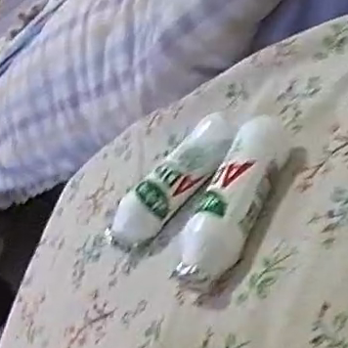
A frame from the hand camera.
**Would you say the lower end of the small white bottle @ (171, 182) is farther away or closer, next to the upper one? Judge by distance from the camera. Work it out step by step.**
Ends: lower (116, 244); upper (230, 122)
Axis, upper to lower (right, down, forward): [-0.70, 0.70, 0.16]
Result: farther away

